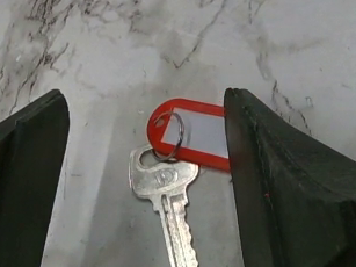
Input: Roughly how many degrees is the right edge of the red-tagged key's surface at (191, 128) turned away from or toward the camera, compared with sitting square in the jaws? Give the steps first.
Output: Normal (right, down, forward): (-0.24, -0.44, -0.87)
Line between the fingertips: (1.00, -0.01, 0.03)
Result: 15° toward the camera
